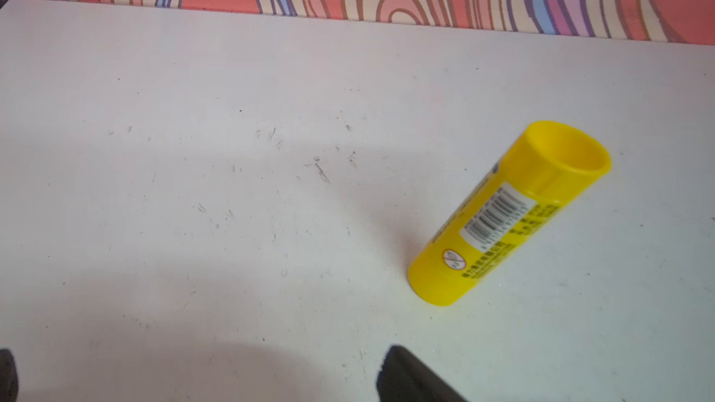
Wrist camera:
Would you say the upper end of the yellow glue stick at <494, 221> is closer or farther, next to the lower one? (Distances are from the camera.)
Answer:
closer
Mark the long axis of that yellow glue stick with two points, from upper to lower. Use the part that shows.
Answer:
<581, 132> and <420, 297>
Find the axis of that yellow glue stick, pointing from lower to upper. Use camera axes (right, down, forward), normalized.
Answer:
(0.34, -0.64, -0.69)
